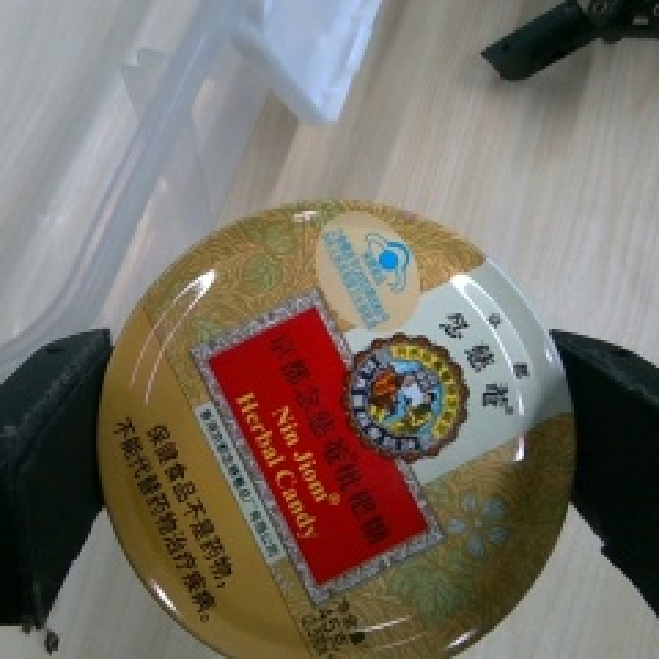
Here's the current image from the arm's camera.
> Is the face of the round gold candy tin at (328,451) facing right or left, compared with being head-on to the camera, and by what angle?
Right by 3 degrees
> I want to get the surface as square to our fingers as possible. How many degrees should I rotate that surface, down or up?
Turn it down by 22 degrees
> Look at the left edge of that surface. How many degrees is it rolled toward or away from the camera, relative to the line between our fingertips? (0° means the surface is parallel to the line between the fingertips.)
Away by 3 degrees
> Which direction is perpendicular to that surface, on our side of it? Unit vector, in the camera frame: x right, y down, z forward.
[0.05, -0.08, -1.00]
